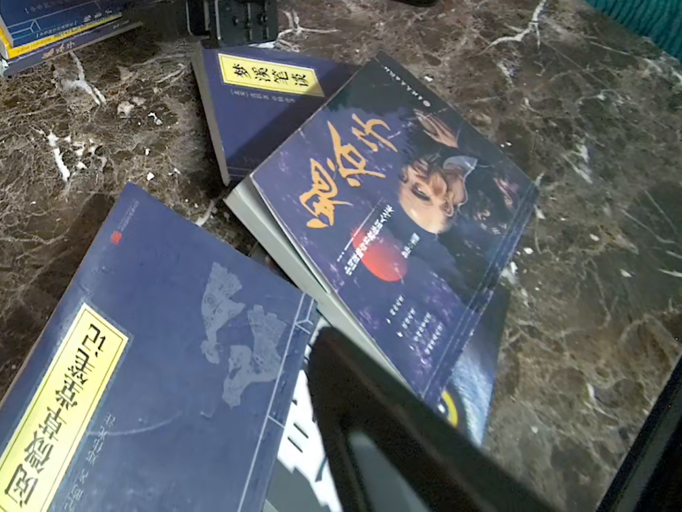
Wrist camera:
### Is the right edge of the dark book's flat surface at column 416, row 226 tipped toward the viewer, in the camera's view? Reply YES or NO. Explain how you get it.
Normal (right, down, forward): x=0.62, y=-0.30, z=-0.73
Result: NO

